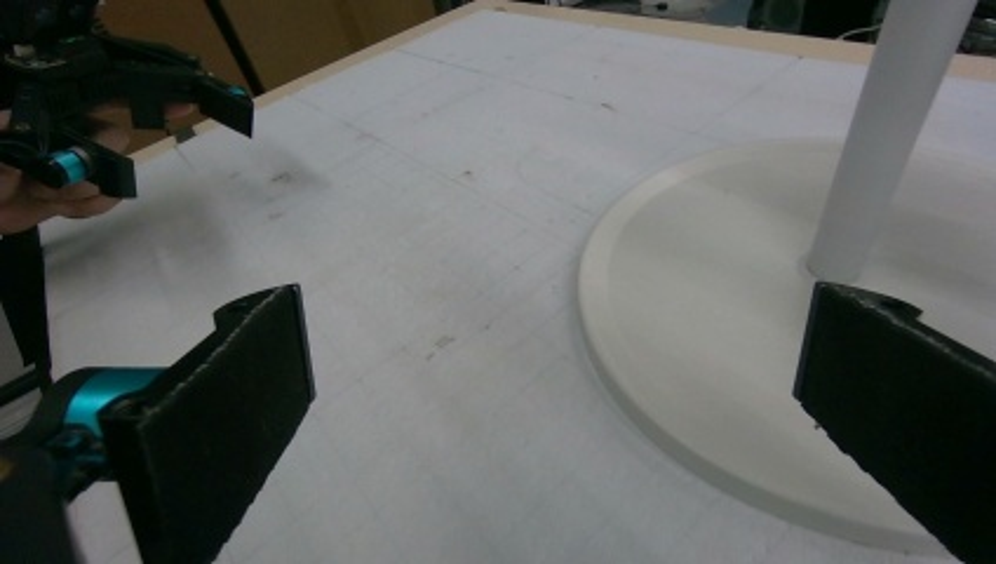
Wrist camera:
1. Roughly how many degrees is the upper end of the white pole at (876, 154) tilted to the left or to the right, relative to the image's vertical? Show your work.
Ends: upper (936, 1); lower (828, 281)
Result: Right by 21 degrees.
